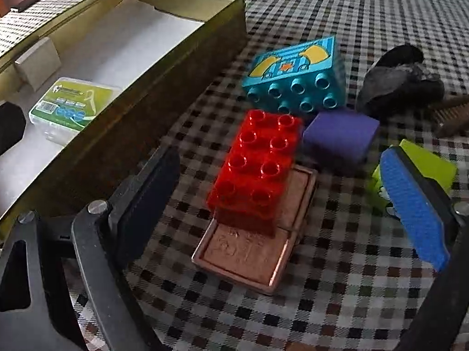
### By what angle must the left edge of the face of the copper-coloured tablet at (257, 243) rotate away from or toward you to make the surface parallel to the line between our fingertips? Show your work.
Normal (right, down, forward): x=-0.11, y=-0.47, z=-0.88
Line between the fingertips: x=0.99, y=0.03, z=-0.15
Result: Turn it away from me by 1°

